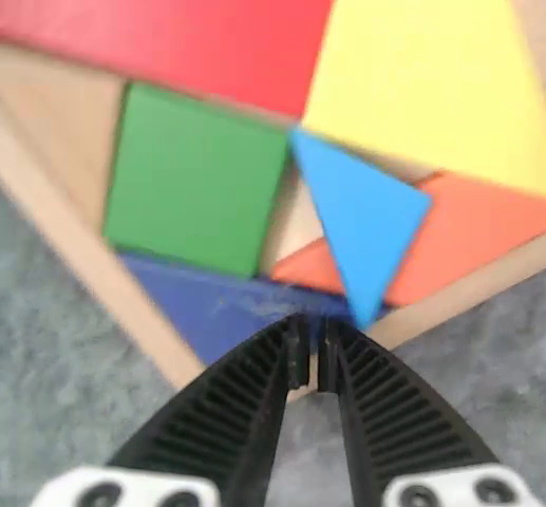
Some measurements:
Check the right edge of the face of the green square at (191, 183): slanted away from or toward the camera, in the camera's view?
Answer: Toward the camera.
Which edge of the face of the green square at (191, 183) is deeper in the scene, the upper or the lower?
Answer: The lower edge.
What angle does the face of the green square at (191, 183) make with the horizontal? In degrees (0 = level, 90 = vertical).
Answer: 1°.
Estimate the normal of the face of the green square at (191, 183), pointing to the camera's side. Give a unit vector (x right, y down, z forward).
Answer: [-0.08, 0.36, -0.93]
